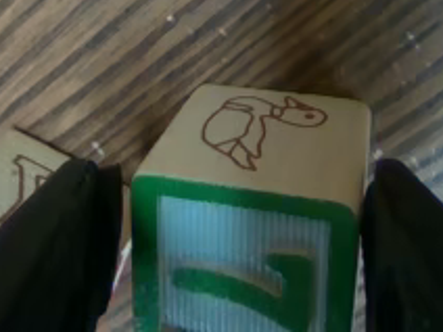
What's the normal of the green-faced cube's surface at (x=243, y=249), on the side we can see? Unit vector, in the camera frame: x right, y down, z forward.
x=-0.22, y=0.44, z=-0.87
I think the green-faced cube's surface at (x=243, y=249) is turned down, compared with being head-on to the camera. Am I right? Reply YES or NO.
YES
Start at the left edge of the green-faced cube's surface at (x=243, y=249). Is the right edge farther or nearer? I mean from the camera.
Nearer
